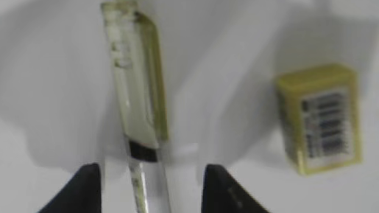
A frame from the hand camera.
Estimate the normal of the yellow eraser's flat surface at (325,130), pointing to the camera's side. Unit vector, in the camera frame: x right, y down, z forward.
(0.13, 0.32, -0.94)
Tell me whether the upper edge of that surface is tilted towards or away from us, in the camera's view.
Towards.
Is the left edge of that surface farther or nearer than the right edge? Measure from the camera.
Nearer.
